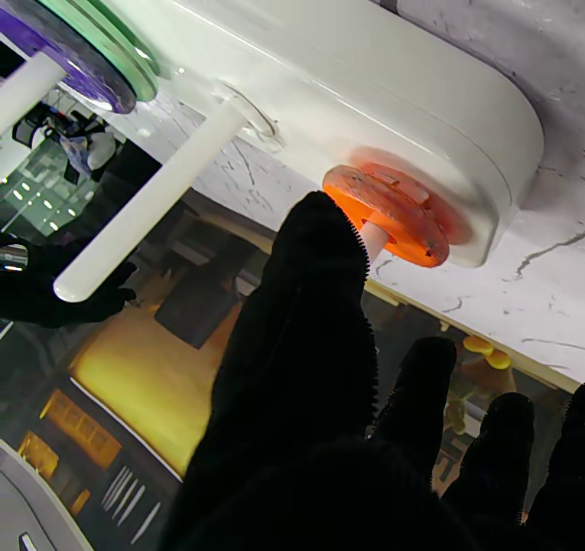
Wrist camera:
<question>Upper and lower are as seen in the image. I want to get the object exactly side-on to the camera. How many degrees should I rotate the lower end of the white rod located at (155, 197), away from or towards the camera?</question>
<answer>turn it 1 deg away from the camera</answer>
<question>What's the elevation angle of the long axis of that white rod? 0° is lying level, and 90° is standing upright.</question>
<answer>89 deg</answer>
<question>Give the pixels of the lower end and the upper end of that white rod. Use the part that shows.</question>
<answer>(64, 300) and (237, 107)</answer>
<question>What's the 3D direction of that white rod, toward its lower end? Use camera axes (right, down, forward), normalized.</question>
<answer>[-0.58, 0.81, -0.03]</answer>
